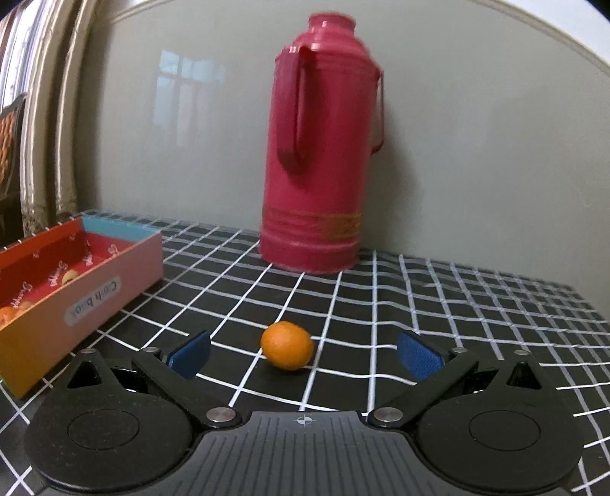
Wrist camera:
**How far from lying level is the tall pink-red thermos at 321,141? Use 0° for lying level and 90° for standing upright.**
88 degrees

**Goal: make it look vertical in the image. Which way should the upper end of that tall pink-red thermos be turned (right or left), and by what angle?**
turn it 7 degrees left

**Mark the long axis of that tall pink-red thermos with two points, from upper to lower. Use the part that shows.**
336,13 and 304,273

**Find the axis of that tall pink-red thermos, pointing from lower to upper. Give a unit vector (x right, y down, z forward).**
x=0.11, y=-0.92, z=-0.38

